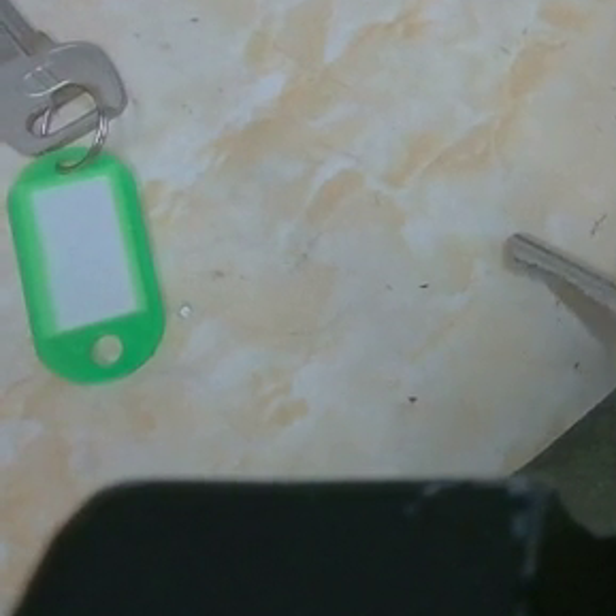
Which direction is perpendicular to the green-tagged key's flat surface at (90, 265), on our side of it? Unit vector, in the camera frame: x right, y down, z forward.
(-0.25, -0.21, -0.95)
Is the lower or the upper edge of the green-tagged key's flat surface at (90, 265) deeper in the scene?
Upper
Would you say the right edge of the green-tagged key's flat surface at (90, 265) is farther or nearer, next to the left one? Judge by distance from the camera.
Nearer
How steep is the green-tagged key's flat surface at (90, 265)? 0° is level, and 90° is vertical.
2 deg
